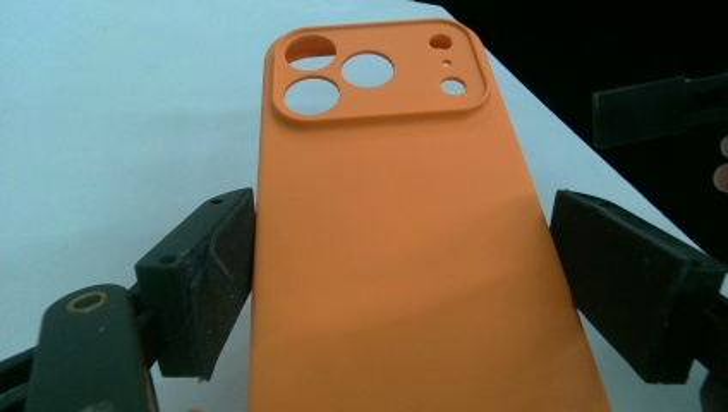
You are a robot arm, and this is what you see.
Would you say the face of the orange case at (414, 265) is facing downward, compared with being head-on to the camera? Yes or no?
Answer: No.
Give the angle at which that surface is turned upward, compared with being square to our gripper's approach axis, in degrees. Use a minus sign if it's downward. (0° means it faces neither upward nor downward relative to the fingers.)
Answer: 42
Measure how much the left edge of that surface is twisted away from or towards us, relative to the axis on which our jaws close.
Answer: 0°.
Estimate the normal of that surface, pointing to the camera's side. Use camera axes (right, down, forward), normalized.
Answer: [0.00, -0.41, -0.91]
